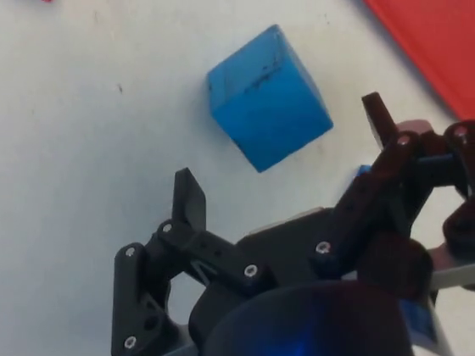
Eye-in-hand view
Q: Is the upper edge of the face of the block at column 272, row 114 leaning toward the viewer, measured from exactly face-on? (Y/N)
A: Y
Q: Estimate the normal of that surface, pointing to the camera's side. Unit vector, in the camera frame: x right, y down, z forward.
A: x=-0.01, y=0.55, z=-0.83
